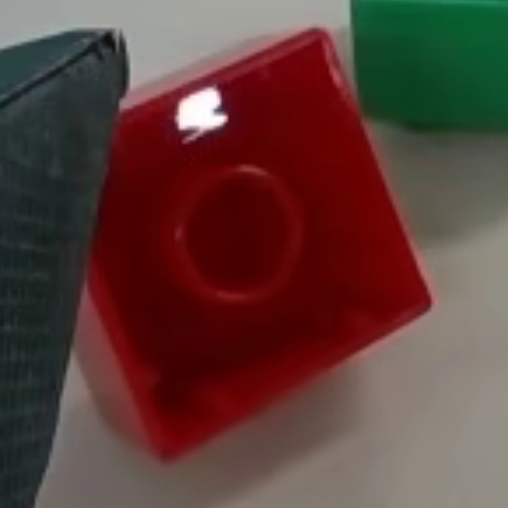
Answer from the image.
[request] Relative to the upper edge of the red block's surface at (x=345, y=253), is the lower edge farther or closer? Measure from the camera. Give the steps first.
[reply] Normal (right, down, forward): [0.24, 0.19, -0.95]
Result: Farther.
